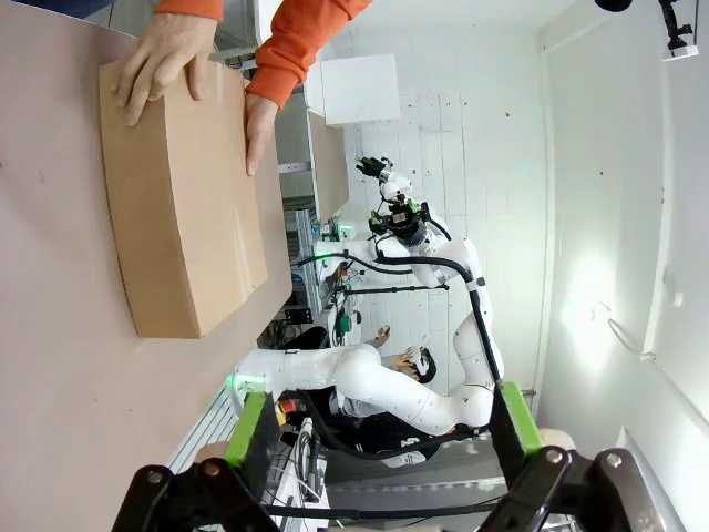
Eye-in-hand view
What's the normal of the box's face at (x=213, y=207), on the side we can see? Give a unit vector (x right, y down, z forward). (0.99, -0.03, -0.14)
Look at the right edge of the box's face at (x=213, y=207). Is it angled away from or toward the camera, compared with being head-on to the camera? away
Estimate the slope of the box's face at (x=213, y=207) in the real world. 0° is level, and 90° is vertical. 2 deg
